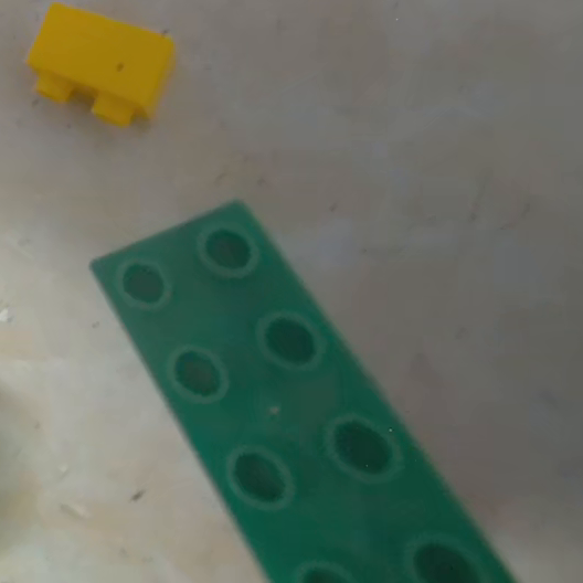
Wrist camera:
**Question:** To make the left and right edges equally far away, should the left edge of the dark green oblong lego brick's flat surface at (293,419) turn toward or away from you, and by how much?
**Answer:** turn it away from me by 2°

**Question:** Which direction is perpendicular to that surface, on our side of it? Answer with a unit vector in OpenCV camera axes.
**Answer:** (0.04, -0.11, -0.99)

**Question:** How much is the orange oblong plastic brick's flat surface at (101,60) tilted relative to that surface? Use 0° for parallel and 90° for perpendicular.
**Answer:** 2°

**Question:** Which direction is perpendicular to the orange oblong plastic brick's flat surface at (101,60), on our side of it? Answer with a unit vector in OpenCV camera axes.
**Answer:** (0.03, -0.07, -1.00)

